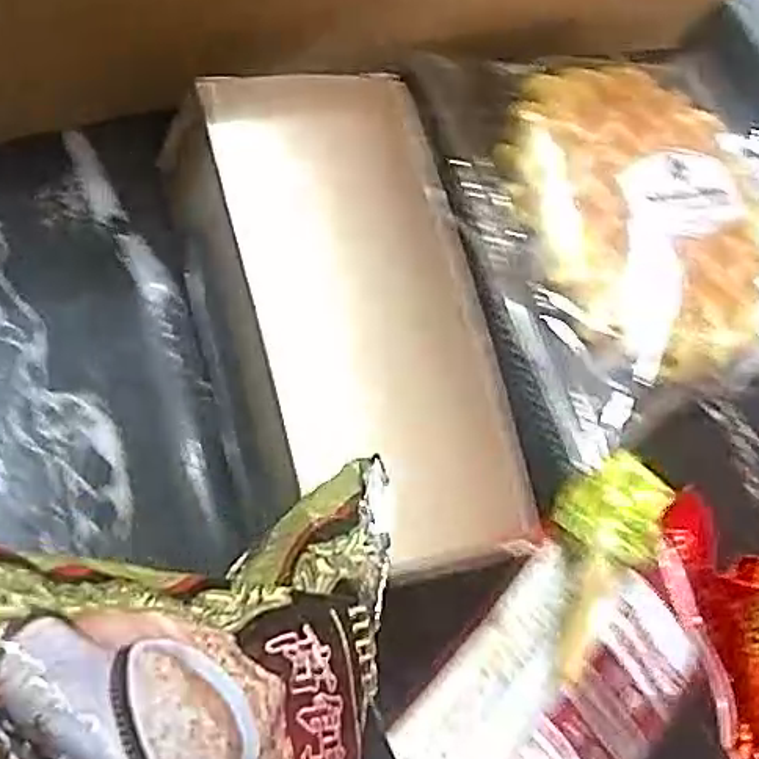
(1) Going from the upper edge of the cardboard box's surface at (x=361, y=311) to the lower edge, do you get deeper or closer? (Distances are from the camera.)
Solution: Closer
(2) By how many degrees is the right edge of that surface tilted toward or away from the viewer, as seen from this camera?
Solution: 24° away from the viewer
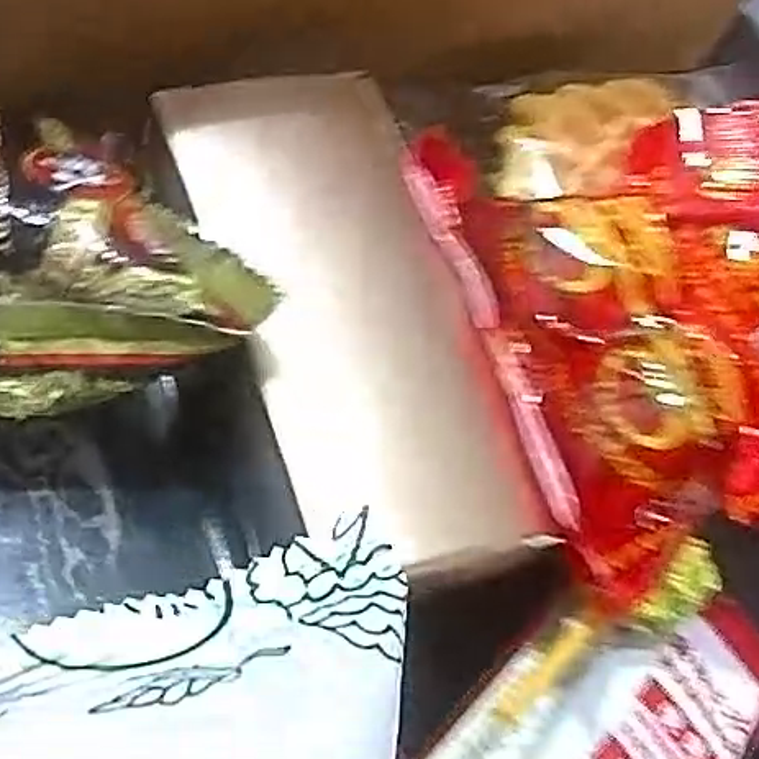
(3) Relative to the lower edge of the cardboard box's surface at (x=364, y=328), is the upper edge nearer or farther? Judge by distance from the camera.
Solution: Farther
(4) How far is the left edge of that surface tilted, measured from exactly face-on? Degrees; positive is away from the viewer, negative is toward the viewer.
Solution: -19
